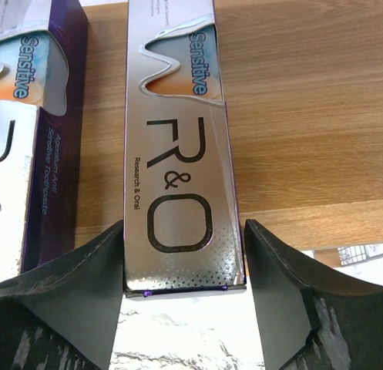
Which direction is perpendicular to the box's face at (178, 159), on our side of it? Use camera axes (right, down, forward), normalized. x=-0.07, y=-0.35, z=-0.93
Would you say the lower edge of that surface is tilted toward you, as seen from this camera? yes
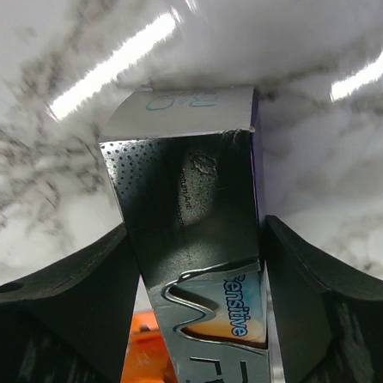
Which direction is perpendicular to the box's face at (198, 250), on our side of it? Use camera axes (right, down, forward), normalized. x=-0.16, y=0.53, z=-0.83
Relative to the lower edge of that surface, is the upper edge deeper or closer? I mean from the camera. closer
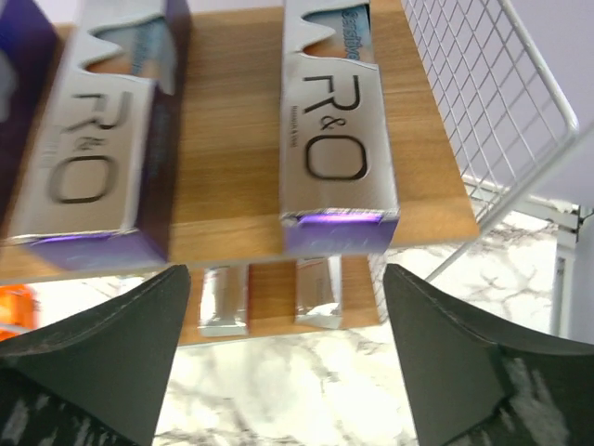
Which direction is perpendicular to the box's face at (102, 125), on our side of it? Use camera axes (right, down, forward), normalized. x=0.00, y=-0.45, z=-0.89
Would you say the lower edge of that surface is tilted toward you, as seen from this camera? yes
